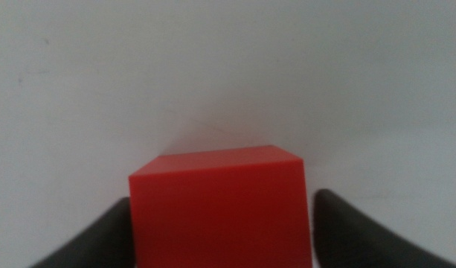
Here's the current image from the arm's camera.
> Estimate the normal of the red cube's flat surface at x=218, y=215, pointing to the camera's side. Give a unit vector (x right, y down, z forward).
x=0.07, y=-0.04, z=-1.00
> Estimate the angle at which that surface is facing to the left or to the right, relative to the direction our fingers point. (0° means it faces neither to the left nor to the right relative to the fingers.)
3° to the right
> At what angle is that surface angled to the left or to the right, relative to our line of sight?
2° to the right
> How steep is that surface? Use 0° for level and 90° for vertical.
5°
